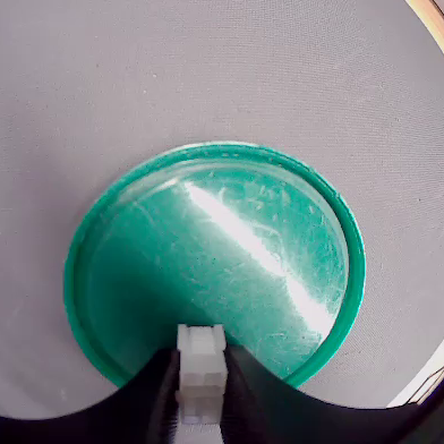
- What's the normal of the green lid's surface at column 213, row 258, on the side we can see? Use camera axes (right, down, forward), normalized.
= [0.12, 0.09, -0.99]
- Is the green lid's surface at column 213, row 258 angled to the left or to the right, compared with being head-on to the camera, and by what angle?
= 6 degrees to the right
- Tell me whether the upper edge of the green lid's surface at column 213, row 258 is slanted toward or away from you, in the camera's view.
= toward me
